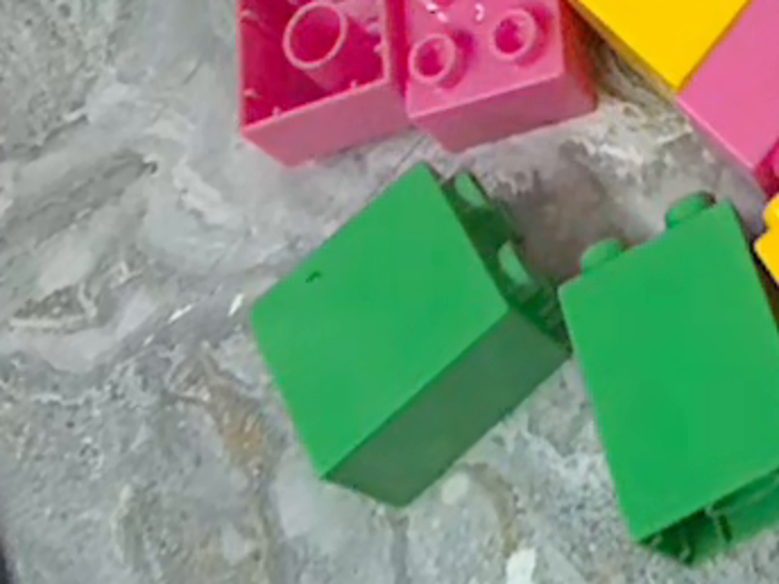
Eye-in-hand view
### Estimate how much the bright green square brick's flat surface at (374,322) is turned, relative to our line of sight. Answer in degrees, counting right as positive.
-26

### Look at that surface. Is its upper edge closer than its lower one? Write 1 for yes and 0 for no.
0

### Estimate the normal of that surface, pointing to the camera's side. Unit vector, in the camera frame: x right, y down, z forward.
[-0.42, -0.25, -0.87]

